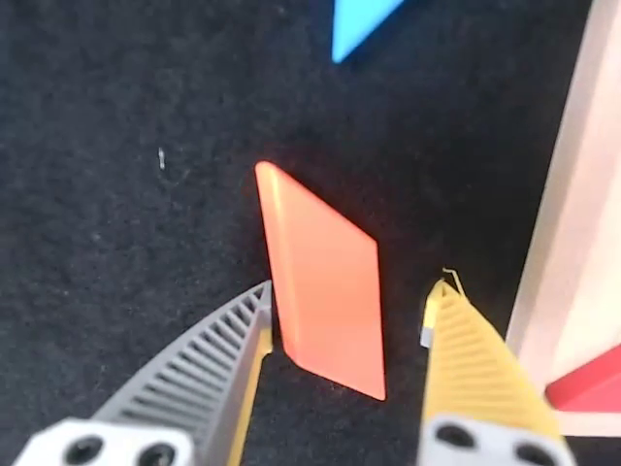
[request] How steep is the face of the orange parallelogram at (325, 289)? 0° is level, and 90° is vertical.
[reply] 4°.
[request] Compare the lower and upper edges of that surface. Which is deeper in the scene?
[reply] Lower.
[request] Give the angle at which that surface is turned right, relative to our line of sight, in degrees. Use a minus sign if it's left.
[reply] 7
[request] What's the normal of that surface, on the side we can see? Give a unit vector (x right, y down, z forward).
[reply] (0.07, 0.46, -0.89)
